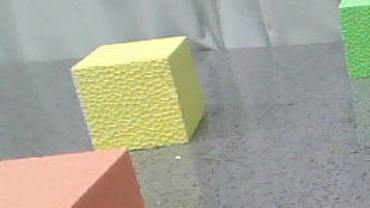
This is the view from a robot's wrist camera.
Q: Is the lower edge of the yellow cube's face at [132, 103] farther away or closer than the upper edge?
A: Farther away
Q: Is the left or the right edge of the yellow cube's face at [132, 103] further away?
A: Left
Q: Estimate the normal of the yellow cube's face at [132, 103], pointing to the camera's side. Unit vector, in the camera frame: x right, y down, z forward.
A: [-0.17, 0.33, -0.93]
